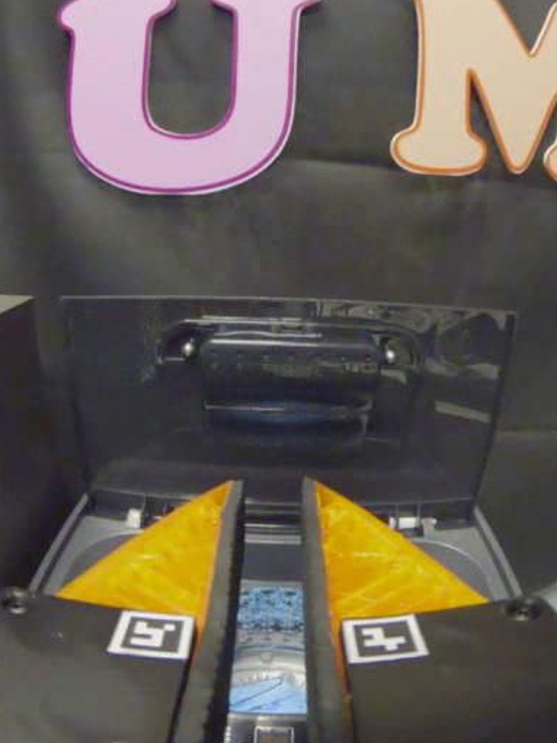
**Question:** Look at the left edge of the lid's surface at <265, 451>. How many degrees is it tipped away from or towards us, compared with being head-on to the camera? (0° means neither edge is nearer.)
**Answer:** 4 degrees away

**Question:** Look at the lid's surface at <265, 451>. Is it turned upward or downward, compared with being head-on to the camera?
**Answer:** Down

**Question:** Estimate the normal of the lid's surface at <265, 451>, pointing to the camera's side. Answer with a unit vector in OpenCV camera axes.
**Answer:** (-0.03, 0.40, -0.91)

